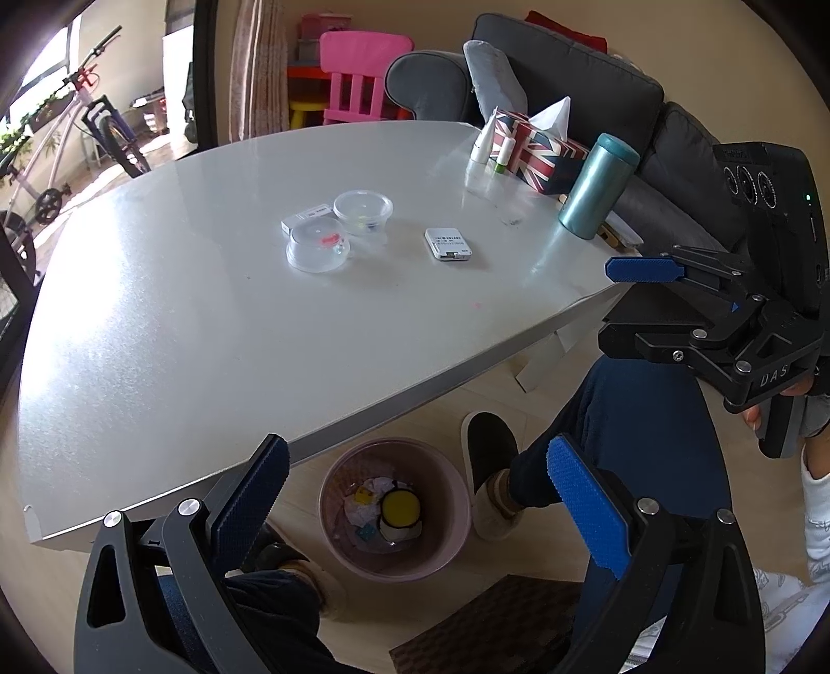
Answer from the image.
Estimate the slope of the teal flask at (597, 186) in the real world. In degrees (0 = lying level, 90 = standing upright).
89 degrees.
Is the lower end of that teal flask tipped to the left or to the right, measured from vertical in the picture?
To the left.
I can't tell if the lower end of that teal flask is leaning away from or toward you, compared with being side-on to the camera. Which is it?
Away from me.
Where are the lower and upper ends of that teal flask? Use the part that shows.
(570, 233) and (622, 140)
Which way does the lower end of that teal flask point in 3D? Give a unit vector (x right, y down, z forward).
[-0.17, 0.56, 0.81]
